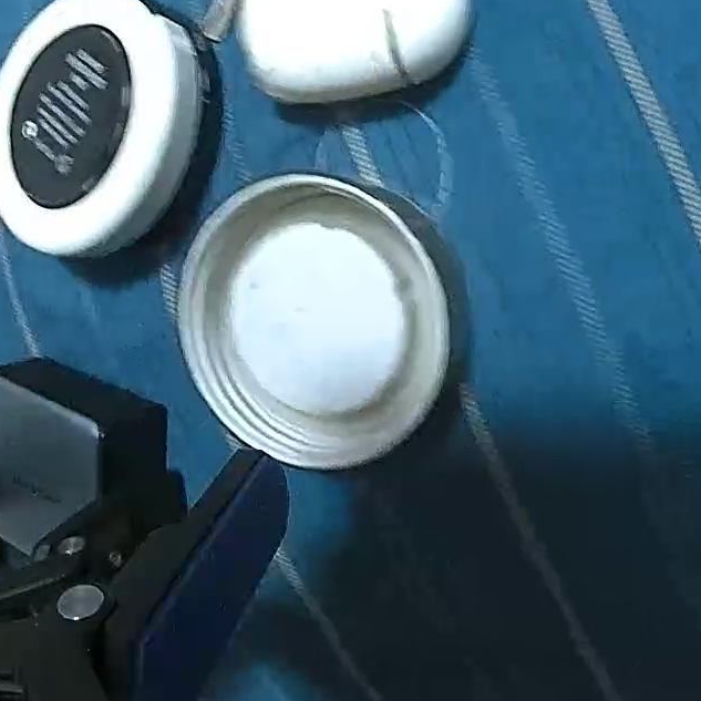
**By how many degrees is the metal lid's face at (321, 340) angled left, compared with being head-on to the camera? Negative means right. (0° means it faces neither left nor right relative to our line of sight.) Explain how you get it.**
Normal (right, down, forward): (-0.40, 0.15, -0.90)
Result: 26

